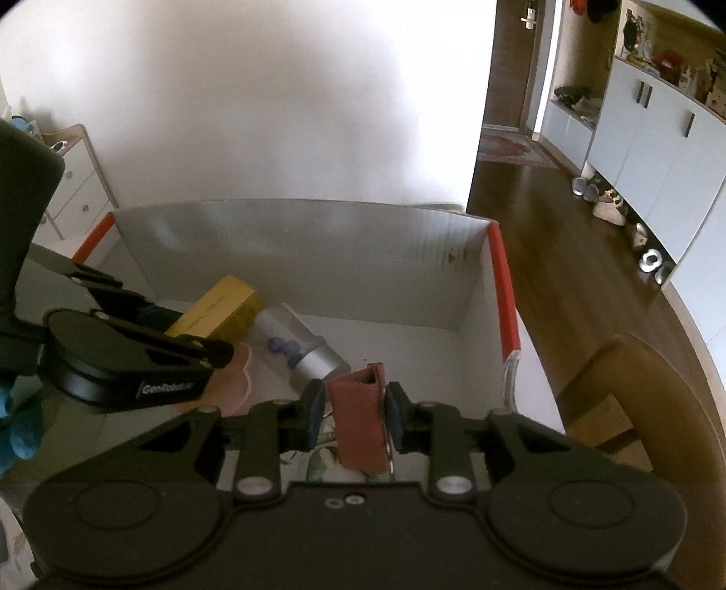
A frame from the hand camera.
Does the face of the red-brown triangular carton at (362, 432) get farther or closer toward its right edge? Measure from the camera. closer
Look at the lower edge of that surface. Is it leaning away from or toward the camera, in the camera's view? away
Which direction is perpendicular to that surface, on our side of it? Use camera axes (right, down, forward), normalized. (-0.22, 0.17, -0.96)
